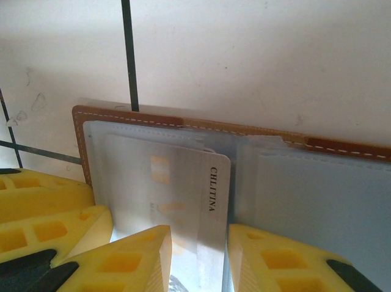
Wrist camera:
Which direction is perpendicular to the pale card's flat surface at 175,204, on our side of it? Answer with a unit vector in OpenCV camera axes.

(-0.43, 0.30, -0.85)

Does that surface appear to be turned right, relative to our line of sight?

no

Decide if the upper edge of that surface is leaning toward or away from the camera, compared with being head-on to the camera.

toward

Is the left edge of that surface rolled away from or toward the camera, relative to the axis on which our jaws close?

away

